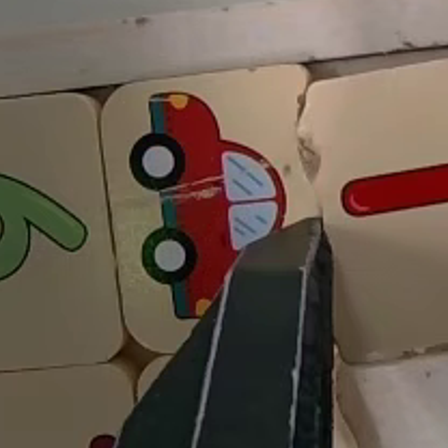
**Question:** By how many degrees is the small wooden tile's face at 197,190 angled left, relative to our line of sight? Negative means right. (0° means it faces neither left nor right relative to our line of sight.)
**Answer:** 15

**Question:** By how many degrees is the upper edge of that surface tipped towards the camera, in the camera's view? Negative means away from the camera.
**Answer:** 4

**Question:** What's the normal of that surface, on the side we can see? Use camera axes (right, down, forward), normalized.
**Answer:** x=-0.22, y=0.10, z=-0.97

